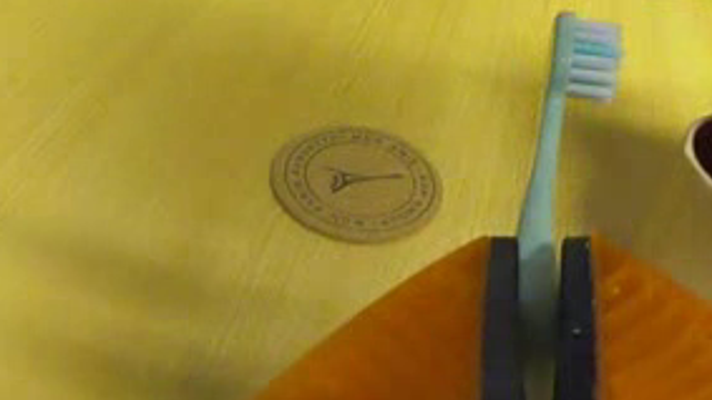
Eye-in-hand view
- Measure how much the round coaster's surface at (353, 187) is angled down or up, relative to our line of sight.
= 41 degrees up
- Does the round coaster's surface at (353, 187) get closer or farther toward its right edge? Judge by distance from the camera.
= farther
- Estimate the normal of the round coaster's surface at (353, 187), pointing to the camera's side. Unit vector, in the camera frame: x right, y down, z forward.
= (0.12, -0.64, -0.76)
